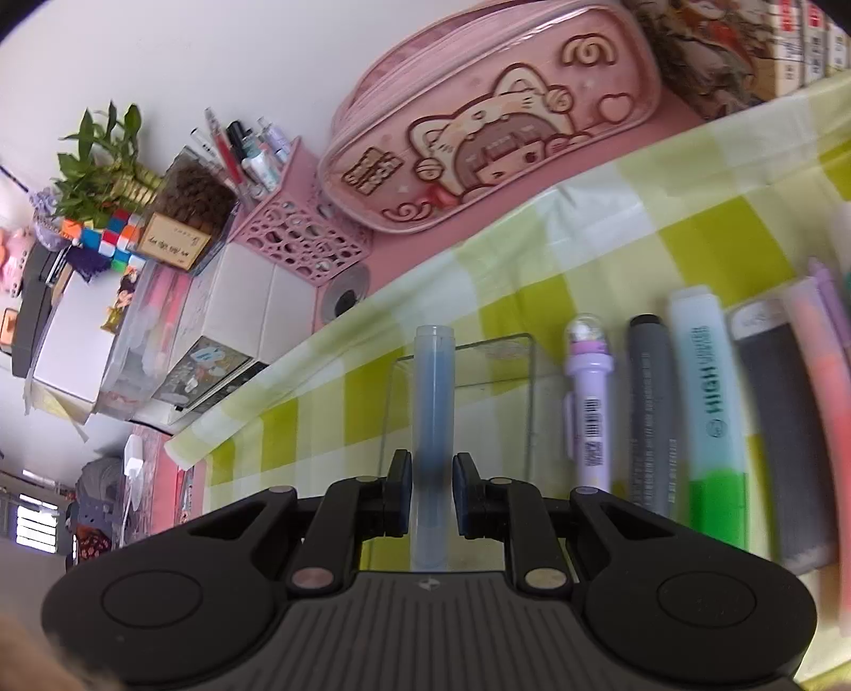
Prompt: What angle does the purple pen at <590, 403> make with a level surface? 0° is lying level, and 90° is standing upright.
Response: 3 degrees.

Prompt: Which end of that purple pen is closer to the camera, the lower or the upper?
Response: Lower.

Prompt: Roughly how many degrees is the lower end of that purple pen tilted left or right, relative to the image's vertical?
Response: Right by 1 degree.

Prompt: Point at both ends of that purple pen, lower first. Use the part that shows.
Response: <588, 492> and <586, 314>

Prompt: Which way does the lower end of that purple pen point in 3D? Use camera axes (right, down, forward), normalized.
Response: (-0.08, 0.94, -0.33)

